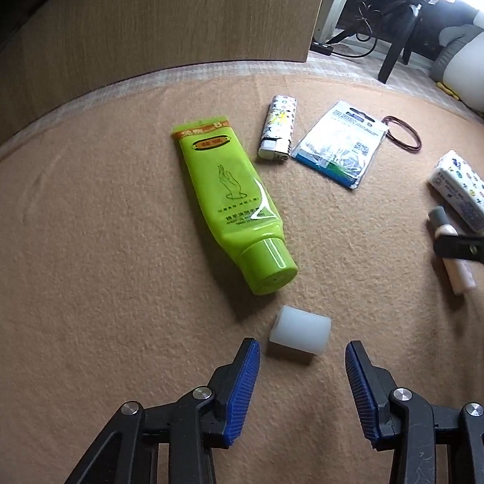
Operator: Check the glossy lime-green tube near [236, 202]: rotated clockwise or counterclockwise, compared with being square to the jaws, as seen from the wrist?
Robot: Counterclockwise.
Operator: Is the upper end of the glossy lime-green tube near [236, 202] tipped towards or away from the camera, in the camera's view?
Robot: Away.
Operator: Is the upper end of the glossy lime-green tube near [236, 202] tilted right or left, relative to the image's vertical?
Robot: Left.
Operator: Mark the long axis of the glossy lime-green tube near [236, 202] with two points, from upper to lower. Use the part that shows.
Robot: [197, 116] and [278, 289]
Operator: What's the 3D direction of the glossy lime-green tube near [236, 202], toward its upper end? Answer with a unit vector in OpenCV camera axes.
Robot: (-0.37, -0.79, 0.50)
